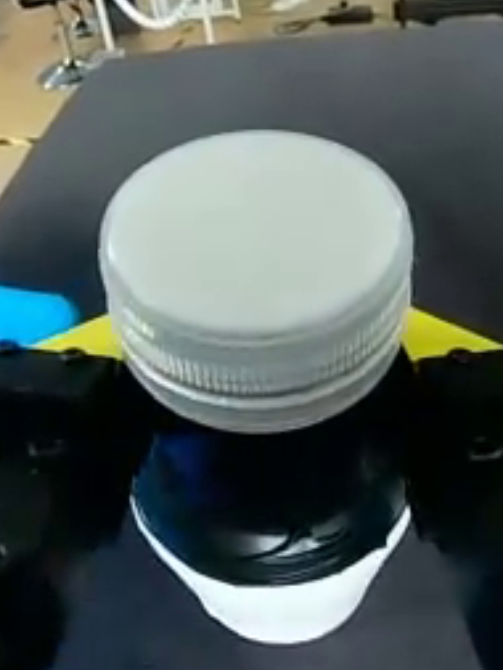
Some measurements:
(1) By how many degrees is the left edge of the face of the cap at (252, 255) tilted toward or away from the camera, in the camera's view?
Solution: 2° away
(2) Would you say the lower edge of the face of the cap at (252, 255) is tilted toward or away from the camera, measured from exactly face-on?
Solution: Toward
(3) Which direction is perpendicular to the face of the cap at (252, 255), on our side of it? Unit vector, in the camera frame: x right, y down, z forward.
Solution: [-0.03, -0.45, -0.89]
